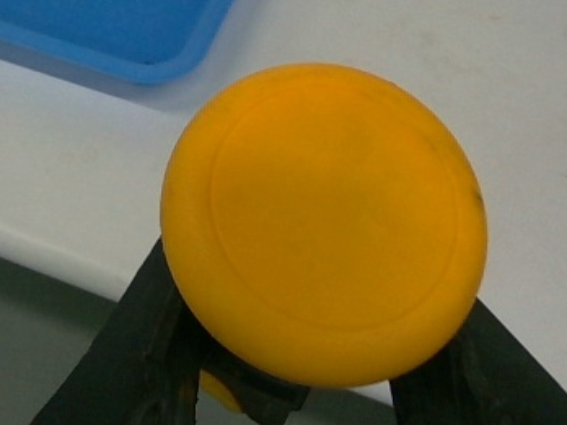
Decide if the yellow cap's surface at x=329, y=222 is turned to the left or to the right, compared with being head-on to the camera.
Right.

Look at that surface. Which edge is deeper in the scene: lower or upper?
Upper.

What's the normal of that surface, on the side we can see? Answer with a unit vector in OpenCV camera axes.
x=0.13, y=-0.29, z=-0.95

